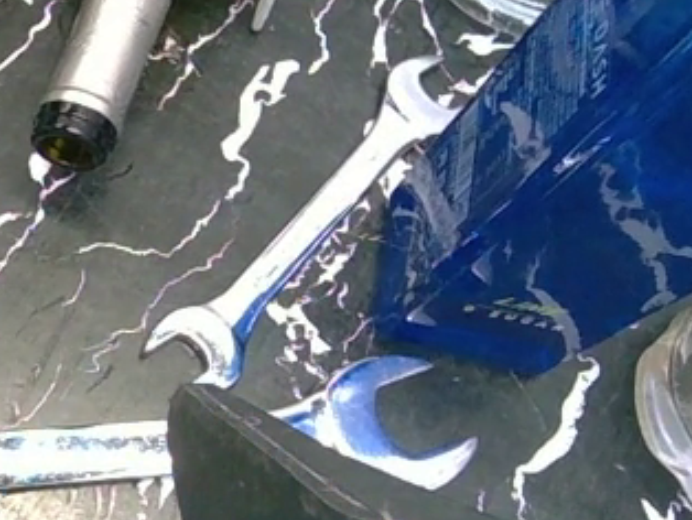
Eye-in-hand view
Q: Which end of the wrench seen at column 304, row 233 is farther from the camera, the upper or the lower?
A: Upper.
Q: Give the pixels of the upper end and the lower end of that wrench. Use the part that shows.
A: column 449, row 69 and column 174, row 380
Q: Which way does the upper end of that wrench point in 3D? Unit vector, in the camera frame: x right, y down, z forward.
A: [0.53, -0.67, 0.51]
